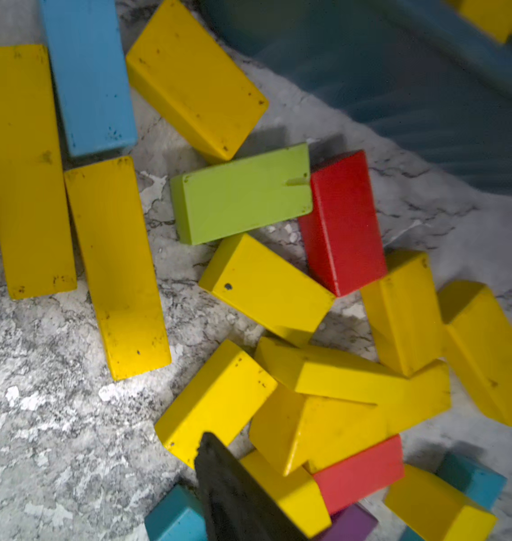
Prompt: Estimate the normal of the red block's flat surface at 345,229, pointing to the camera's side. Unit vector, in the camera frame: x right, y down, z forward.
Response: x=0.57, y=0.20, z=-0.80

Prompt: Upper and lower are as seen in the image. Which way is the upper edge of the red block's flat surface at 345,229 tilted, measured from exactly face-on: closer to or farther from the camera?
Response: Closer to the camera

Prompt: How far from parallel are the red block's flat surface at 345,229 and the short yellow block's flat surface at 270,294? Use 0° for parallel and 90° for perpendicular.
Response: 1 deg

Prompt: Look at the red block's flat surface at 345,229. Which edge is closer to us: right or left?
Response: The left edge

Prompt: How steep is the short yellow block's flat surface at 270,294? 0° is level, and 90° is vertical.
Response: 2 deg

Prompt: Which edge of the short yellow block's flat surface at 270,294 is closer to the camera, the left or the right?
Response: The left edge

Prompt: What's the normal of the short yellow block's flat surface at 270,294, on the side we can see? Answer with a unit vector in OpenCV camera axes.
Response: x=0.58, y=0.20, z=-0.79

